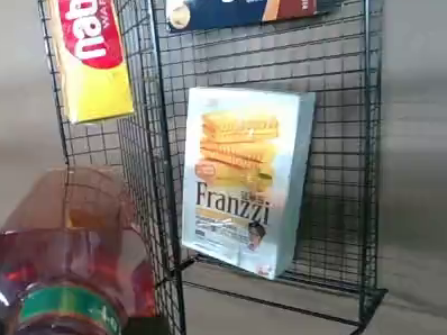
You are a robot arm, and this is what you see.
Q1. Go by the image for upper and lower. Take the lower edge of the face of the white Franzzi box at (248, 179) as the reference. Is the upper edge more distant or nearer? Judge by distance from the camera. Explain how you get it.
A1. Normal (right, down, forward): (-0.48, 0.20, -0.85)
Result: Nearer.

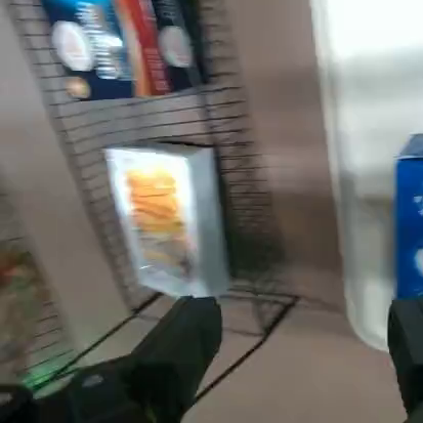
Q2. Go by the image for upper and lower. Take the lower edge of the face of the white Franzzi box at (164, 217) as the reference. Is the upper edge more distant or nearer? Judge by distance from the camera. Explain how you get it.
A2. Normal (right, down, forward): (-0.63, 0.37, -0.68)
Result: Nearer.

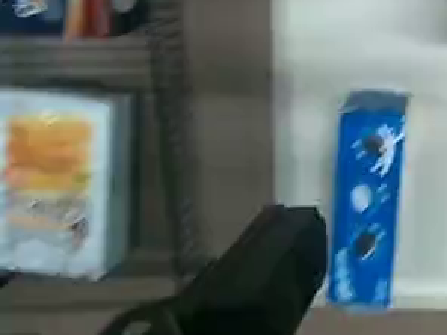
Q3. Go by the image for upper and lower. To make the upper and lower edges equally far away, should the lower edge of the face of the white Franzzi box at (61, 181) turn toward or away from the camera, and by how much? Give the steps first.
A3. Normal (right, down, forward): (-0.36, 0.34, -0.87)
Result: Turn it toward the camera by 24 degrees.

